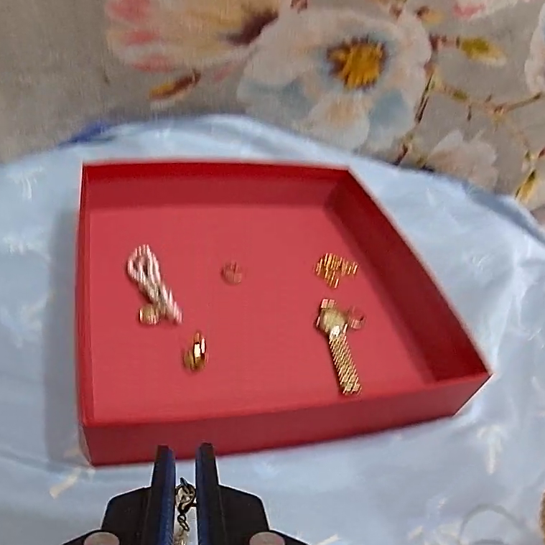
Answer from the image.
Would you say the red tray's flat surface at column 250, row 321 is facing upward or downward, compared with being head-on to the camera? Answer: Up
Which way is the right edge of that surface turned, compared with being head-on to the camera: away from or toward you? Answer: Away
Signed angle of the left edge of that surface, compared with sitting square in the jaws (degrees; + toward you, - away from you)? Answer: 4
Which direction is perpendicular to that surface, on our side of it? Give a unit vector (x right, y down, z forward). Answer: [0.22, -0.74, -0.64]
